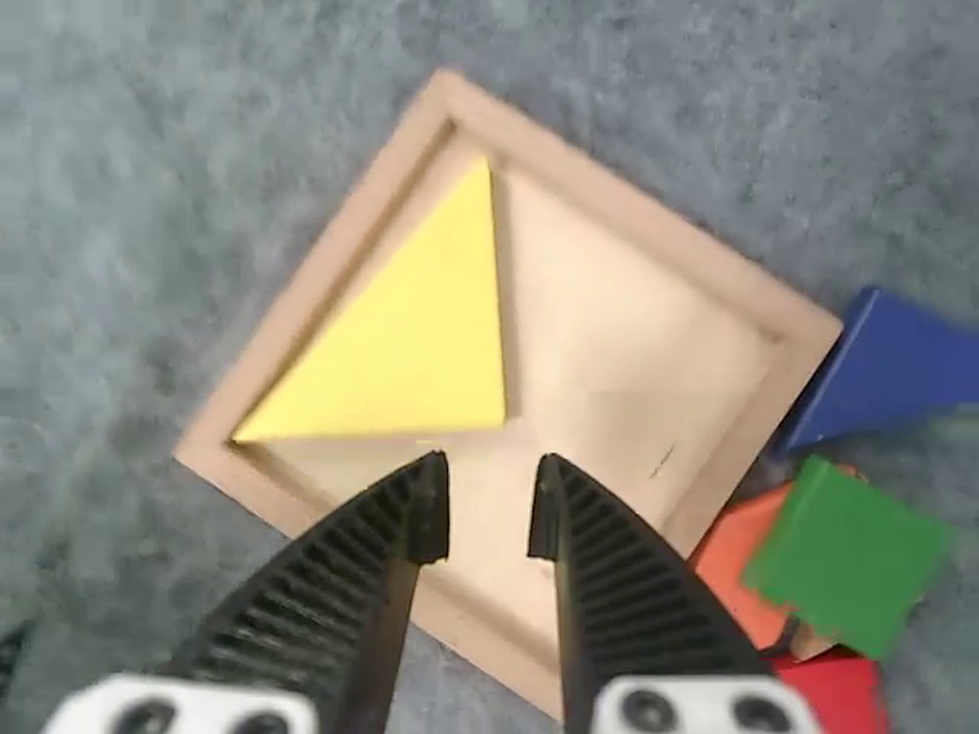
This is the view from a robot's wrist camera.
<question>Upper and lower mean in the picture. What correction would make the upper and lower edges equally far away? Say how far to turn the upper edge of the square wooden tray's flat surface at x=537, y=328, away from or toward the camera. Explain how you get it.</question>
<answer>Normal (right, down, forward): [-0.08, 0.00, -1.00]
Result: turn it 3° toward the camera</answer>
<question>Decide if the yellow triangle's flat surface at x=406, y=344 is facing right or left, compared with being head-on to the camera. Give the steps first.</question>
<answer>Normal (right, down, forward): [-0.11, -0.02, -0.99]
Result: left</answer>
